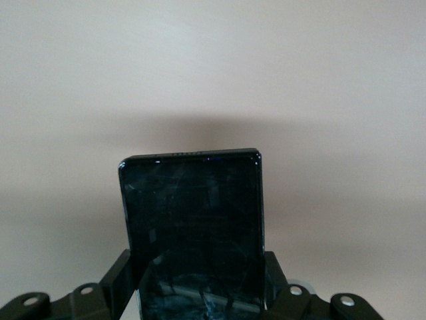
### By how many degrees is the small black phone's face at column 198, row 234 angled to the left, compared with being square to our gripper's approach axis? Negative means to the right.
4

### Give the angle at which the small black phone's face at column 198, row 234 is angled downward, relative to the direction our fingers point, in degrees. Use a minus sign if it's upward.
5

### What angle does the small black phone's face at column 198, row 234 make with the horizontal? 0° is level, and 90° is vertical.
11 deg.

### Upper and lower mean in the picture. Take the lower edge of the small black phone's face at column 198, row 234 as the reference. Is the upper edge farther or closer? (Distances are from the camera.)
Closer.

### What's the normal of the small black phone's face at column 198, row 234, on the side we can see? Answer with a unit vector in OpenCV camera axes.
[-0.07, 0.16, -0.98]

